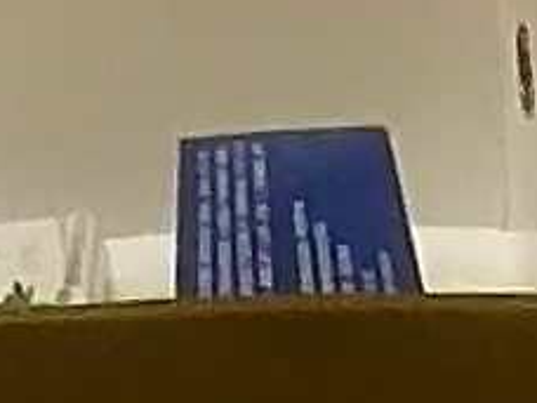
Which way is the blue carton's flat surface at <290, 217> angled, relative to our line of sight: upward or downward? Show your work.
Normal (right, down, forward): [-0.07, -0.90, -0.44]
Result: Upward

